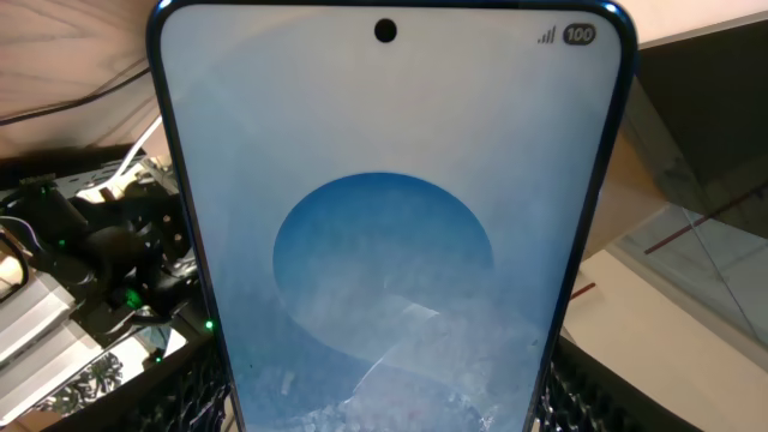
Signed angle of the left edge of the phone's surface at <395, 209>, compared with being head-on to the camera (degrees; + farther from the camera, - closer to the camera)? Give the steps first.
Normal (right, down, forward): x=-0.05, y=0.39, z=-0.92
Result: 1
